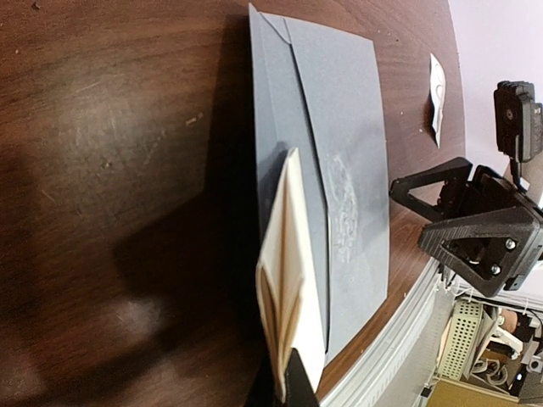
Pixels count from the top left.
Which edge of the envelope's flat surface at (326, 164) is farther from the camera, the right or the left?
Right

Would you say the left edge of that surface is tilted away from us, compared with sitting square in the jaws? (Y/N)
N

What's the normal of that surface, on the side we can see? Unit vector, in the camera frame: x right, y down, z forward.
x=0.69, y=0.10, z=-0.72

